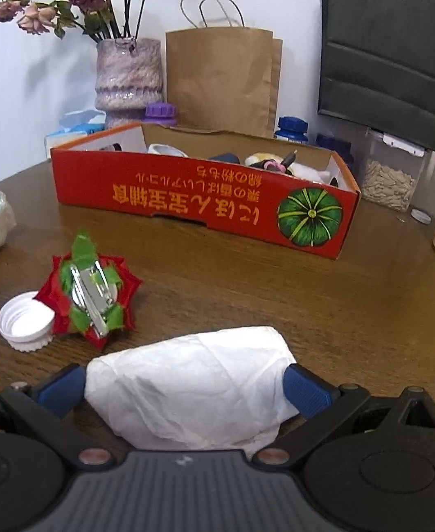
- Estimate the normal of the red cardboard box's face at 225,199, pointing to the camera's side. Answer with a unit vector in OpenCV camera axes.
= [-0.27, 0.55, -0.79]
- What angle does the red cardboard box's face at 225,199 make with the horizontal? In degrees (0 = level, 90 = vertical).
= 87°
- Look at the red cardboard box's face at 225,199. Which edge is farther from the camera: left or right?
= left
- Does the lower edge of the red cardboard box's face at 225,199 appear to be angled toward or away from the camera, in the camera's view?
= away
